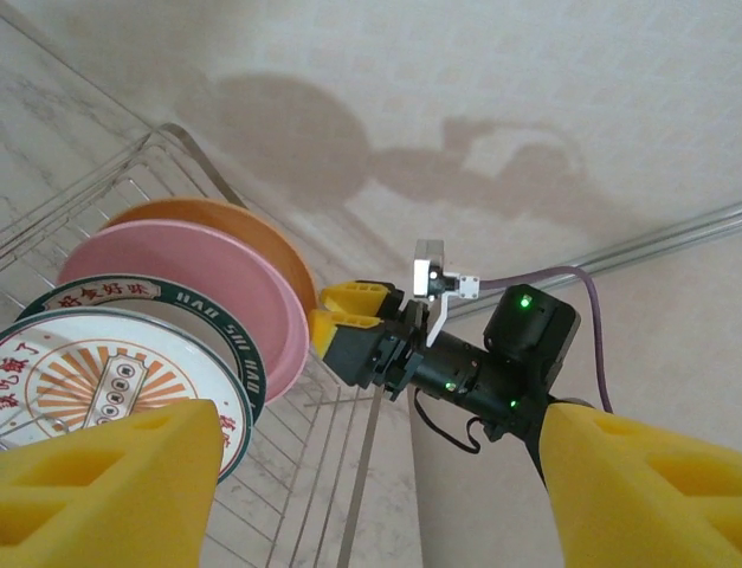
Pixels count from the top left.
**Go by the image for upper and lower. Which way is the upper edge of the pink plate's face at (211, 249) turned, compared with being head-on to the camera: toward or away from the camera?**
Toward the camera.

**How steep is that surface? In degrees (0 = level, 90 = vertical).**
77°.

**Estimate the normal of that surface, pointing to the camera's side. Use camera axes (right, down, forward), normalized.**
x=0.07, y=0.58, z=-0.81

